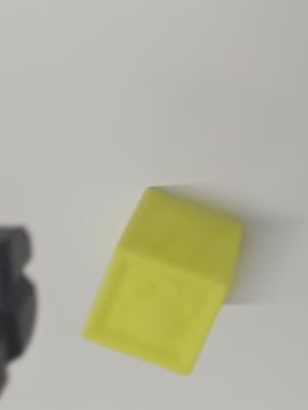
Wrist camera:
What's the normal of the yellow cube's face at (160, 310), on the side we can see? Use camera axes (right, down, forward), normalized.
(-0.18, 0.48, -0.86)
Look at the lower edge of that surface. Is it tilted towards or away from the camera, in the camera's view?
Away from the camera.
